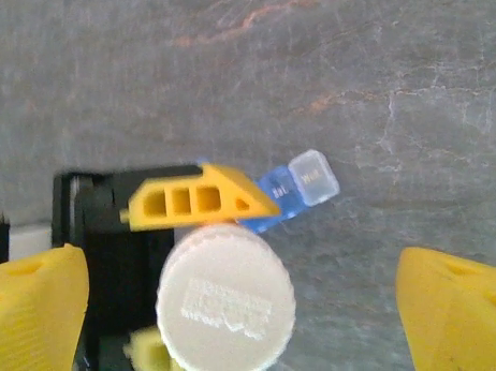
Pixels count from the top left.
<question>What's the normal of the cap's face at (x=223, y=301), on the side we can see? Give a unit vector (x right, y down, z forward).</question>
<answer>[0.06, -0.07, -1.00]</answer>
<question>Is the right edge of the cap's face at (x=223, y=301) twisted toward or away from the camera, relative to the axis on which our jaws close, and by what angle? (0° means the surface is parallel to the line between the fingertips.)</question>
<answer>Away from the camera by 3 degrees</answer>
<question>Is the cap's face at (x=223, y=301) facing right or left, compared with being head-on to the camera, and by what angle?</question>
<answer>Right by 1 degree</answer>
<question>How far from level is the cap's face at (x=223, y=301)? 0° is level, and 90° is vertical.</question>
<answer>29 degrees</answer>
